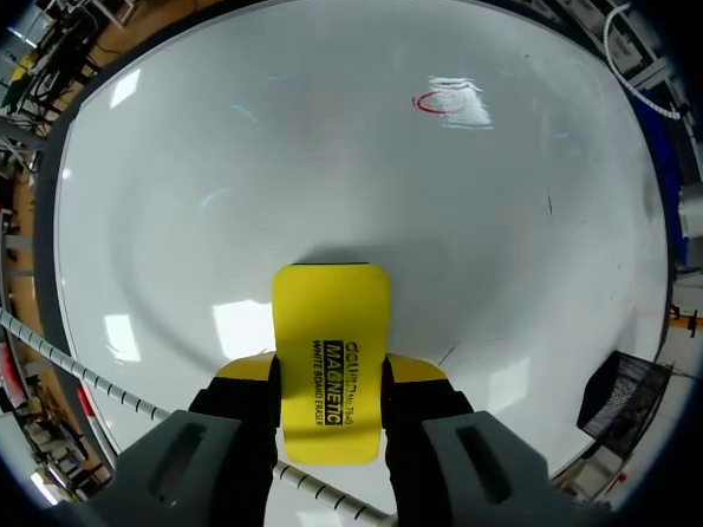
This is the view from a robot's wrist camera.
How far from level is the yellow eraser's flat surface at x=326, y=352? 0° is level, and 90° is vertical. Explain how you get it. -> Normal (right, down, forward): [0.08, -0.02, -1.00]
Up: [0.04, 0.02, -1.00]
Result: 3 deg
